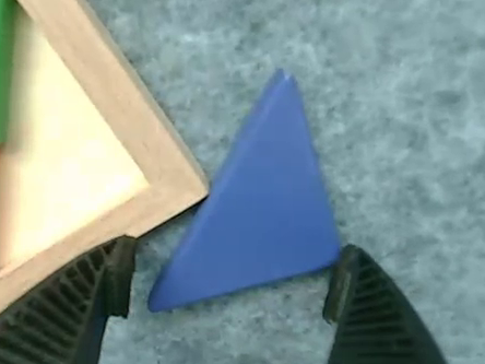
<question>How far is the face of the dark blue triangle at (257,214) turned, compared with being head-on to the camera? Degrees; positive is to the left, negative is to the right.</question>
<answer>-5</answer>
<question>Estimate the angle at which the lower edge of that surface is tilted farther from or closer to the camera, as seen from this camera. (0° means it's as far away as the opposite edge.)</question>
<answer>27° farther</answer>
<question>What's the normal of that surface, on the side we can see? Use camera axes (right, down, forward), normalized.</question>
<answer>(0.06, 0.39, -0.92)</answer>
